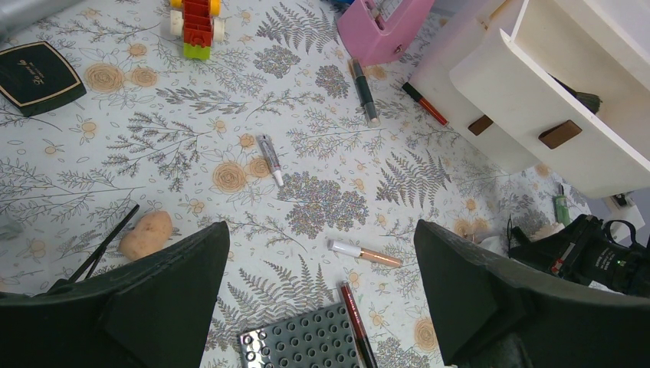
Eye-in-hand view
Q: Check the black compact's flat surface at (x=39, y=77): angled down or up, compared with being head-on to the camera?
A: Up
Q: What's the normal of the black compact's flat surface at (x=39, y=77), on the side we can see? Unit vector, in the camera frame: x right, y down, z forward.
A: x=0.40, y=-0.33, z=-0.86
